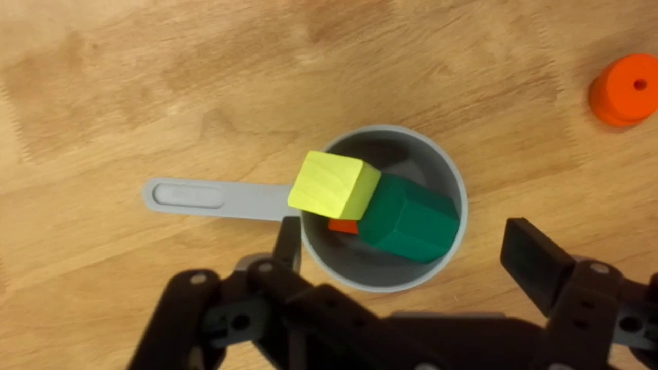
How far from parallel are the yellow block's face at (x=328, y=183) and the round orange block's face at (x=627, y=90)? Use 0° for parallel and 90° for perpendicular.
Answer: 16 deg
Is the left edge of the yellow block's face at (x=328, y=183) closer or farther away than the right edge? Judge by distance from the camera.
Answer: farther away
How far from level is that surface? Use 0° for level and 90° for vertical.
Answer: 18 deg
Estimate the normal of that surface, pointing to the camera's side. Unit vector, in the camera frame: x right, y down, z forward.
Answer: x=-0.29, y=-0.14, z=-0.94
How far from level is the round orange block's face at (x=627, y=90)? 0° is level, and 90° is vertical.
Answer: 1 deg
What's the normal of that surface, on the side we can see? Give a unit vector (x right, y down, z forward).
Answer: x=-0.08, y=0.04, z=-1.00
